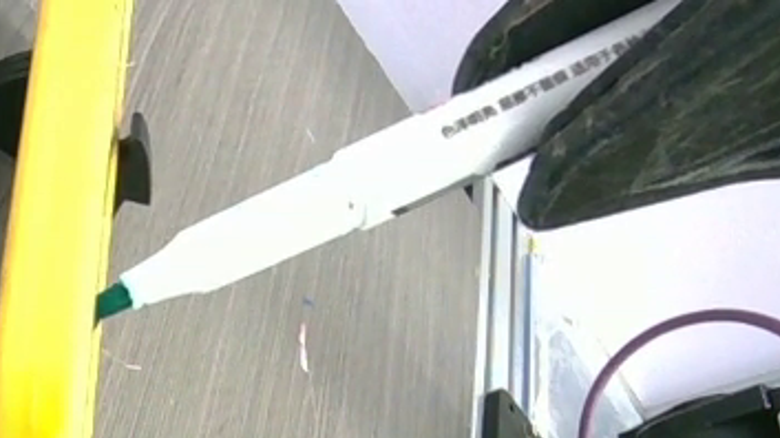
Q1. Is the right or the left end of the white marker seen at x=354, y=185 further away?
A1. Right

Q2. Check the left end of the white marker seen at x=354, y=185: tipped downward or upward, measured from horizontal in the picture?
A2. Down

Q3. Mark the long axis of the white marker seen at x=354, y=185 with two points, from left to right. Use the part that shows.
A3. x=96, y=314 and x=682, y=23

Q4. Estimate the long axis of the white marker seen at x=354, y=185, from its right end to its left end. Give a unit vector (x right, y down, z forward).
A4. (-0.88, 0.40, -0.26)

